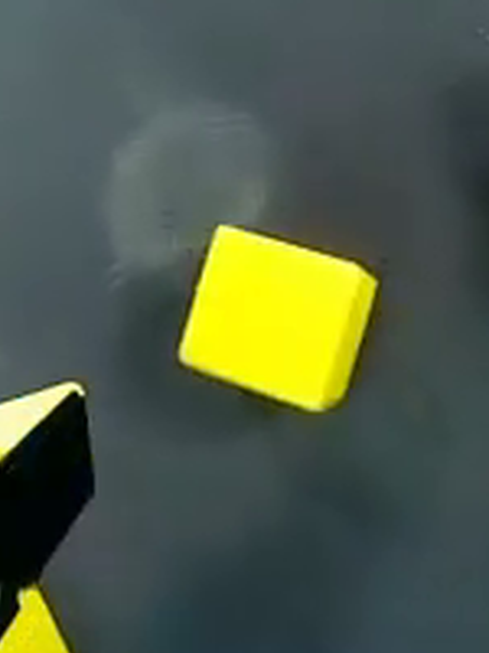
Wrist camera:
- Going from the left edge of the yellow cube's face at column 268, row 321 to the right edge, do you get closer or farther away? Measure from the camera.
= Closer
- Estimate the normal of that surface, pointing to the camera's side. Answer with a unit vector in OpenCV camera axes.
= x=-0.26, y=-0.04, z=-0.96
